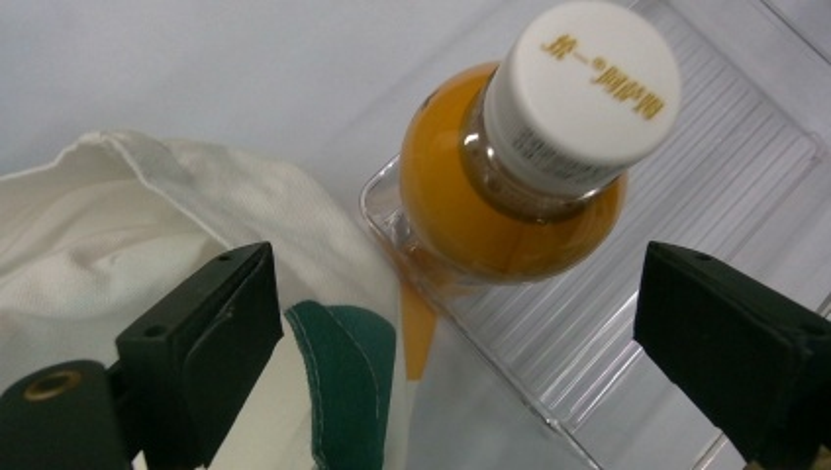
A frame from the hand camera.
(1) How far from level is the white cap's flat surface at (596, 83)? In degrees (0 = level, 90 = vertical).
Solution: 1°.
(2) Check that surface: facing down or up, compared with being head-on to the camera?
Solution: Up.
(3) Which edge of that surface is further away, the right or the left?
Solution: Right.
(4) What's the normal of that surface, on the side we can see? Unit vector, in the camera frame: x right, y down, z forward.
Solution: [0.08, -0.16, -0.98]
